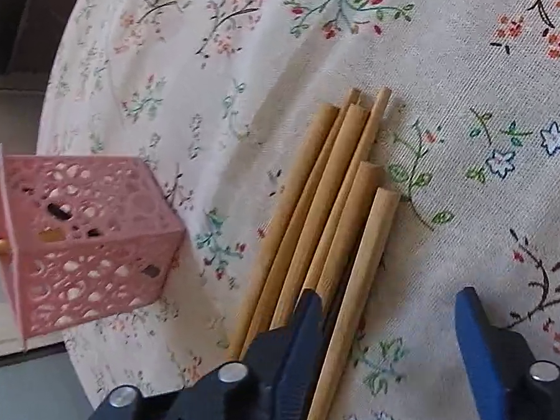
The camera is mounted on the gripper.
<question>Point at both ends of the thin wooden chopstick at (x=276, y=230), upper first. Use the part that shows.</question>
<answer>(x=329, y=103) and (x=231, y=359)</answer>
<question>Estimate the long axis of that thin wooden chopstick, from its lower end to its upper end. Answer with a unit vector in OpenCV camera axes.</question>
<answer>x=0.35, y=-0.87, z=-0.36</answer>
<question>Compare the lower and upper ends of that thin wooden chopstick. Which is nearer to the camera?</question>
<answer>upper</answer>
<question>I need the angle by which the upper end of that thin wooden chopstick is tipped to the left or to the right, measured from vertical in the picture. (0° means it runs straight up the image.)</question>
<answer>right by 21 degrees</answer>
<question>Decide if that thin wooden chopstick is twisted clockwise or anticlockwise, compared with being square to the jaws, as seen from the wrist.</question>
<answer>clockwise</answer>
